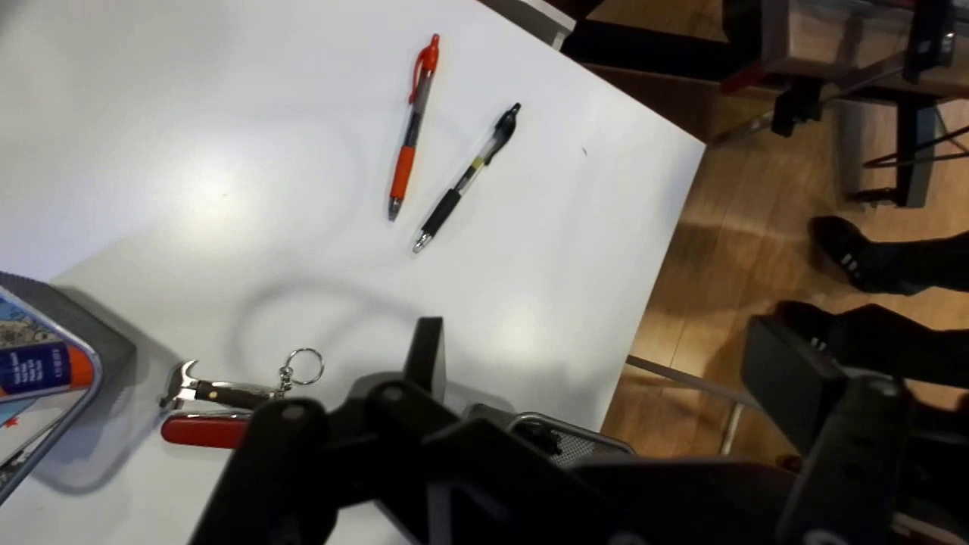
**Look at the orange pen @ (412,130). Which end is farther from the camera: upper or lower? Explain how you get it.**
Ends: upper (433,33); lower (392,220)
Axis, lower to upper (right, down, forward): (0.20, -0.97, 0.11)
Result: upper

